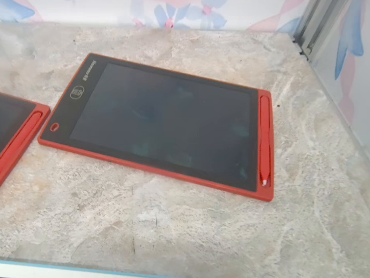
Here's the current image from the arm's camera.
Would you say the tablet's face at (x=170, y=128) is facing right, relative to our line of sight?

yes

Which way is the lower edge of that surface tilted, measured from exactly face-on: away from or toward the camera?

toward

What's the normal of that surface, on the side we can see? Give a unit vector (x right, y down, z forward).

(0.16, -0.70, -0.70)

